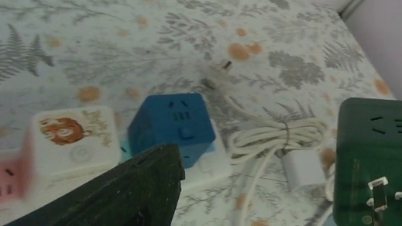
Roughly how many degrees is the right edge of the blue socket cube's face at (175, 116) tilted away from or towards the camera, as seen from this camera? 23 deg away from the camera
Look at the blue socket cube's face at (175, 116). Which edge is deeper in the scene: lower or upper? The upper edge
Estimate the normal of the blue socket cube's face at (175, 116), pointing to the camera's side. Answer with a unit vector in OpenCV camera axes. [0.38, -0.51, -0.77]
